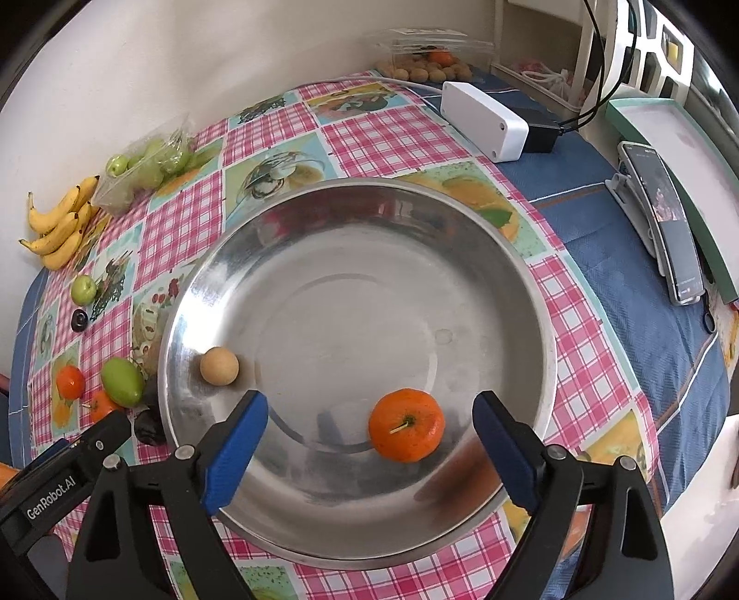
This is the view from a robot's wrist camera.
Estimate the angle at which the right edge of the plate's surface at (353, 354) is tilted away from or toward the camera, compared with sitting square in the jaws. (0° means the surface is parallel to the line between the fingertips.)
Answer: 8 degrees toward
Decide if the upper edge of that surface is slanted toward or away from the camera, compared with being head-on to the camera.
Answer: away
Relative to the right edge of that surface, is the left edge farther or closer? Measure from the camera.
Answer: farther
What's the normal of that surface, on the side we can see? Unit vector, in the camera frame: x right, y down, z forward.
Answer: (-0.12, -0.43, -0.90)
